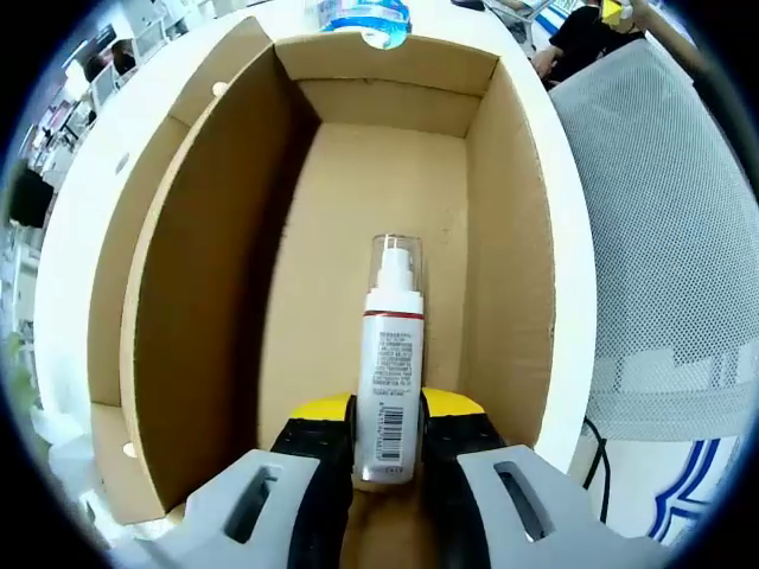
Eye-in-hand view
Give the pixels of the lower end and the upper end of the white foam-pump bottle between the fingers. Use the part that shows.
x=383, y=483 and x=398, y=234
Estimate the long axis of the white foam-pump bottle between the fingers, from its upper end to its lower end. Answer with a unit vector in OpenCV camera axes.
(-0.07, 0.94, -0.33)
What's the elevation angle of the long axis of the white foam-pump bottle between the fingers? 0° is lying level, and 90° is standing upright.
9°
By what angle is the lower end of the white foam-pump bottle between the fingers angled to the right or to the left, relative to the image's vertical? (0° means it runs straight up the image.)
3° left
